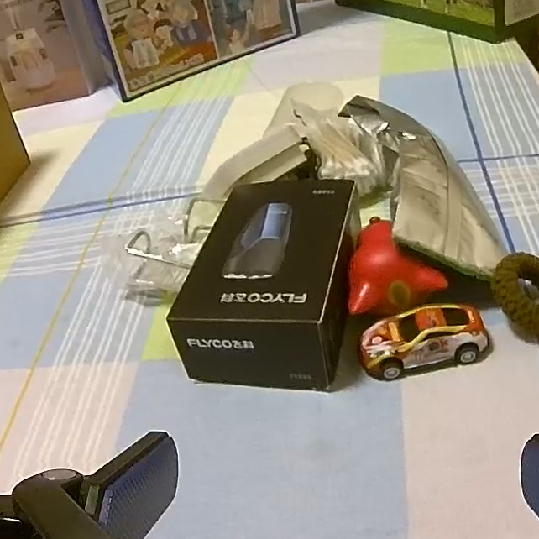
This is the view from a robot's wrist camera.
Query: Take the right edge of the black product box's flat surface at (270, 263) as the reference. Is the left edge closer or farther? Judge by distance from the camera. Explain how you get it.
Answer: Normal (right, down, forward): x=-0.21, y=-0.77, z=-0.60
Result: farther
